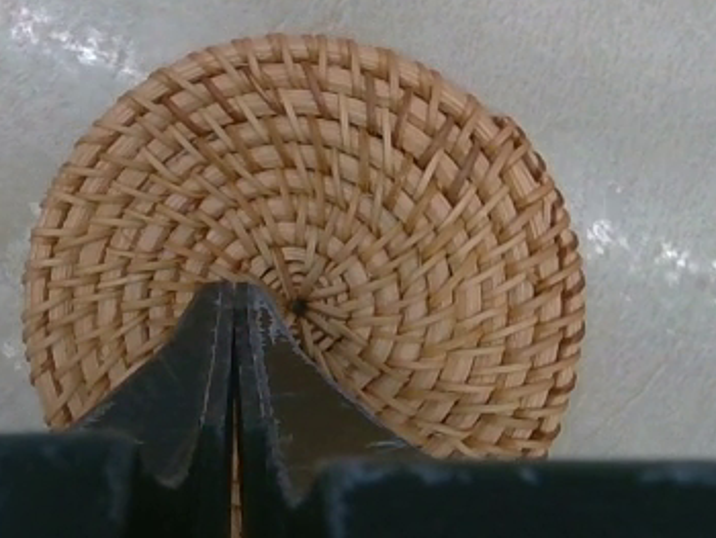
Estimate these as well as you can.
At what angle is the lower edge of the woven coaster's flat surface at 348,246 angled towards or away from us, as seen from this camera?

Away by 6 deg.

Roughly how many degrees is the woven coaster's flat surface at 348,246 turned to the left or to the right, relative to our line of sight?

Right by 2 deg.

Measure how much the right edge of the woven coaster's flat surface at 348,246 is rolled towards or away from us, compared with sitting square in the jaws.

Towards by 5 deg.

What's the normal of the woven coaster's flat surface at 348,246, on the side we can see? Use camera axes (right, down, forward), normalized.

[0.05, 0.12, -0.99]

